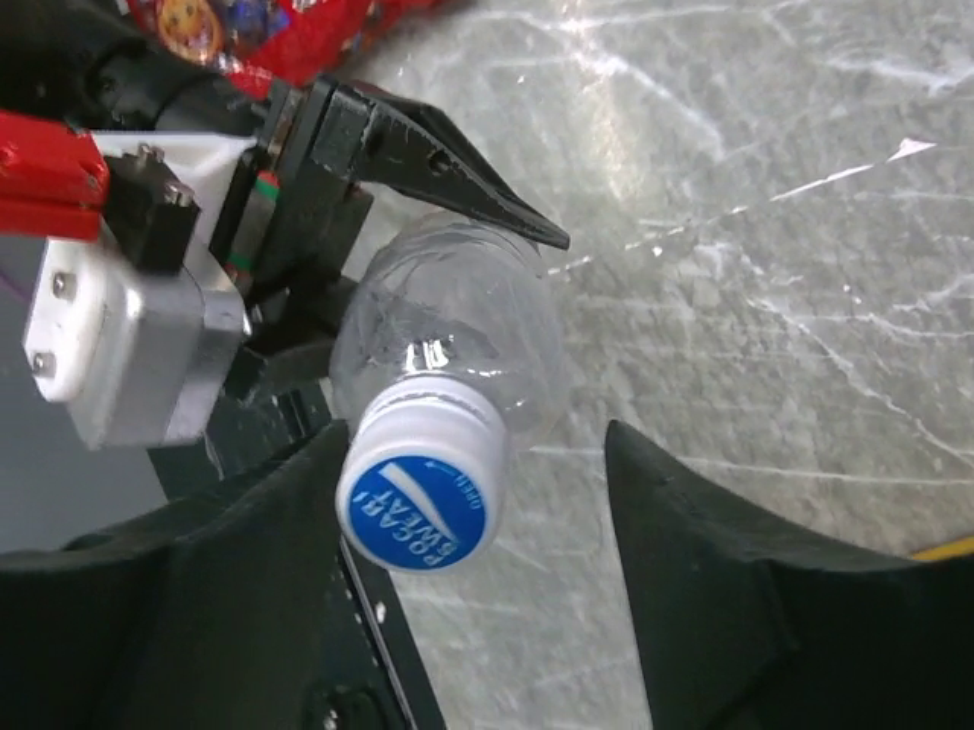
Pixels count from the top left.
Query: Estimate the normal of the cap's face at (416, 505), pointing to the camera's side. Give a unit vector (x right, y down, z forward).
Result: x=-0.05, y=0.36, z=-0.93
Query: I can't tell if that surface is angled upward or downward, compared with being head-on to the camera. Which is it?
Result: down
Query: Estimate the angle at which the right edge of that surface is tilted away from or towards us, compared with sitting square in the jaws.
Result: 1° towards
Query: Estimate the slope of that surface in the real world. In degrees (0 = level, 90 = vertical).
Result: 14°
